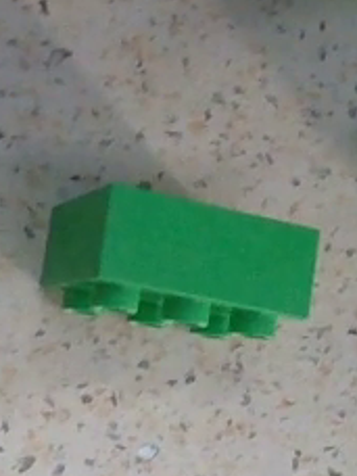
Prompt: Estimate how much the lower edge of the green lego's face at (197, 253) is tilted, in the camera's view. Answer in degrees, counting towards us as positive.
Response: 6

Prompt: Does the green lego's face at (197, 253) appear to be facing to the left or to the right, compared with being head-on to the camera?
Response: right

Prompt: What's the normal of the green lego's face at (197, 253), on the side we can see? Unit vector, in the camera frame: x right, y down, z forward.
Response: (0.48, -0.11, -0.87)

